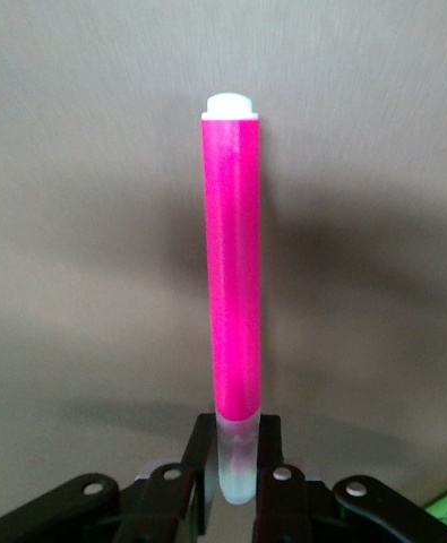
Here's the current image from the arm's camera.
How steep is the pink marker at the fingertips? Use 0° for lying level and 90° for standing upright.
1°

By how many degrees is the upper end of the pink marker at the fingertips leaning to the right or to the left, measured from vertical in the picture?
Left by 1°

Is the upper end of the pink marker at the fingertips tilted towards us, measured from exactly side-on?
Yes

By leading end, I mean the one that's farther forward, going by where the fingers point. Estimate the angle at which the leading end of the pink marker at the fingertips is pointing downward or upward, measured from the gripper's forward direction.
Down by 74°

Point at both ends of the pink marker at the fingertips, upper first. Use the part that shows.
(x=230, y=93) and (x=241, y=503)

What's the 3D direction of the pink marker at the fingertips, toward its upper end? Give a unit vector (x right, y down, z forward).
x=-0.03, y=-0.94, z=-0.34

